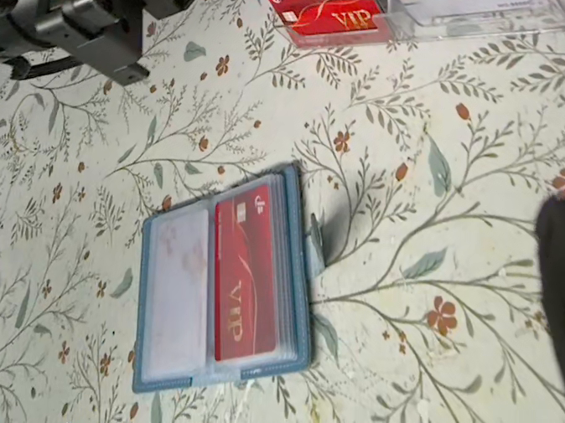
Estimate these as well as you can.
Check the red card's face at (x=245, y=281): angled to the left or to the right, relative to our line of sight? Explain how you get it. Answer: Normal (right, down, forward): (-0.68, -0.14, -0.72)
Result: to the left
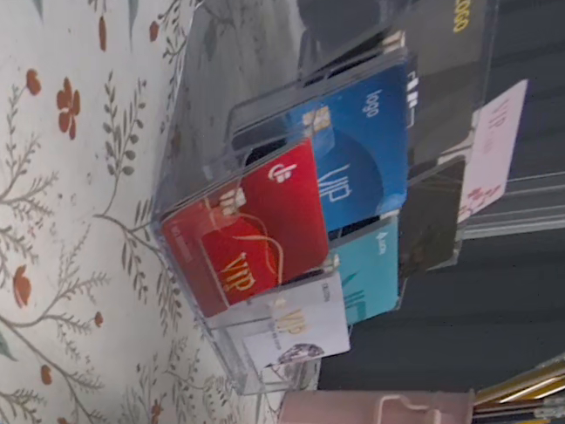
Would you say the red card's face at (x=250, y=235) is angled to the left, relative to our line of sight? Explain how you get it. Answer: Normal (right, down, forward): (0.42, 0.72, -0.55)
Result: no
